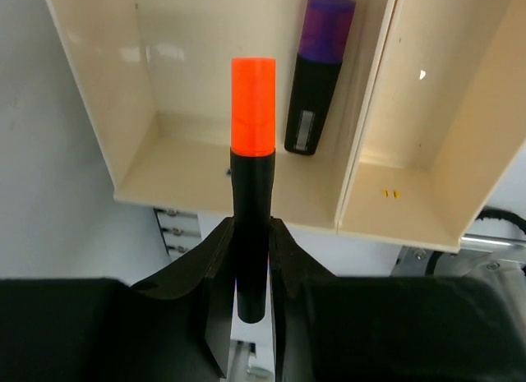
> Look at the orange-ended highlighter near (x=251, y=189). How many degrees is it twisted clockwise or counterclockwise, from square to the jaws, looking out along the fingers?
2 degrees CW
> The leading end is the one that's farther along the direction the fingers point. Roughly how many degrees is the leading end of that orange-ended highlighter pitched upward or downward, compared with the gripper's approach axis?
69 degrees up
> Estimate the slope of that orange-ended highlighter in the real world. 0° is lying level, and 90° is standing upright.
11 degrees
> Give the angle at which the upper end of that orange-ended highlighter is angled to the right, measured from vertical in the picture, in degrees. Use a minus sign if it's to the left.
1
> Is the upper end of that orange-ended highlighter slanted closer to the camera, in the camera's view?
yes
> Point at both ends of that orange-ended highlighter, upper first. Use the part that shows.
(x=253, y=58) and (x=250, y=322)
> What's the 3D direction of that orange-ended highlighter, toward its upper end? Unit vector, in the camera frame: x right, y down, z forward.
x=0.03, y=-0.87, z=-0.50
